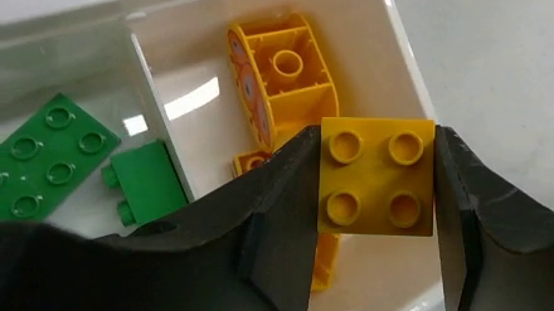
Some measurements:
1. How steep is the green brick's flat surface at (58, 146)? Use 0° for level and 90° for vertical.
2 degrees
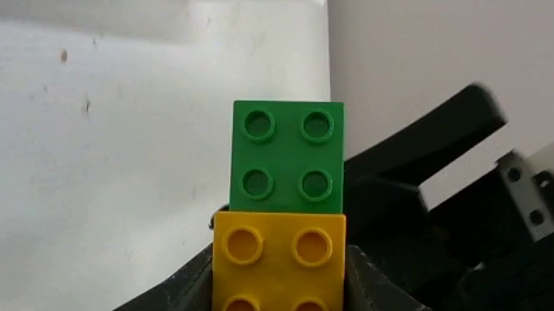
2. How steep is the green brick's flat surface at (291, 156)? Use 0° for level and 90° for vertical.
73 degrees
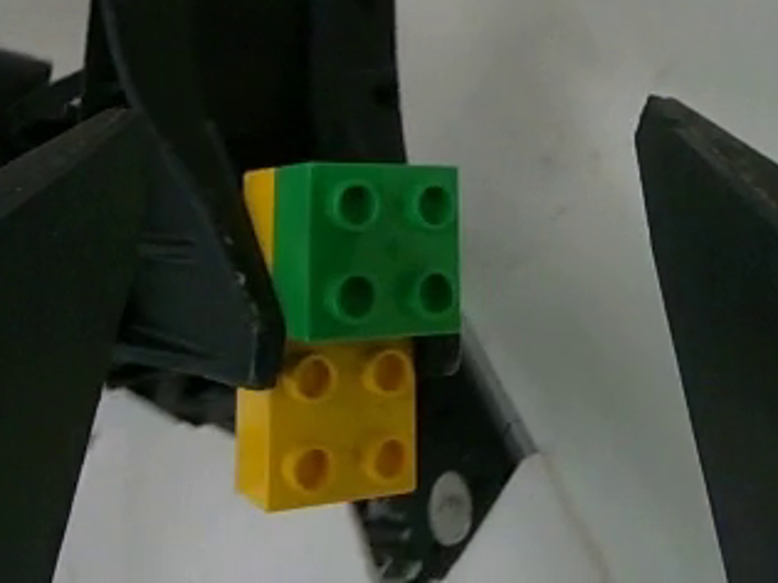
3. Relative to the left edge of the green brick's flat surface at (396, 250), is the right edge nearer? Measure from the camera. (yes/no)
No
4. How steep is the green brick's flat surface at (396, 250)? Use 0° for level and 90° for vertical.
80 degrees
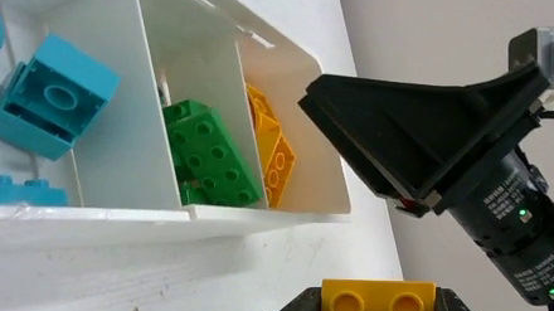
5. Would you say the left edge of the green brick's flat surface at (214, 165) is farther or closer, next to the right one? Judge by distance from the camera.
Farther
